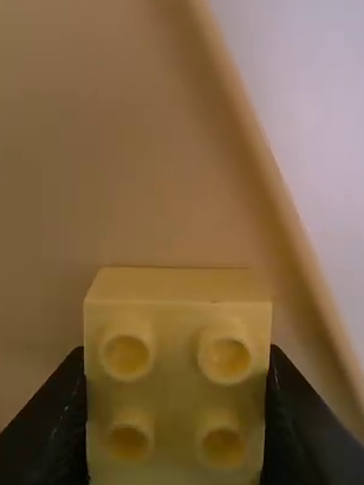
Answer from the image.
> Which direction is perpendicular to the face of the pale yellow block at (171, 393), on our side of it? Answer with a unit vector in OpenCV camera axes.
x=-0.01, y=0.11, z=-0.99
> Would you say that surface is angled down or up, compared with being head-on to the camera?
Down.
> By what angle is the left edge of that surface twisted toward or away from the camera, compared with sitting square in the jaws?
Away by 2°.
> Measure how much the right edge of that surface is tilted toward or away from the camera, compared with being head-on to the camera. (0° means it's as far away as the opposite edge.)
Toward by 2°.
